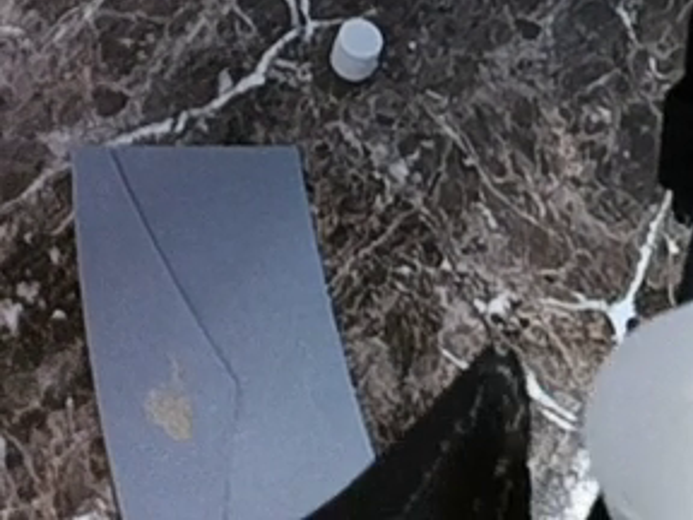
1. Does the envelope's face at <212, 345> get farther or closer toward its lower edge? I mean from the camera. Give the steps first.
Normal (right, down, forward): (0.21, -0.35, -0.91)
Result: Closer
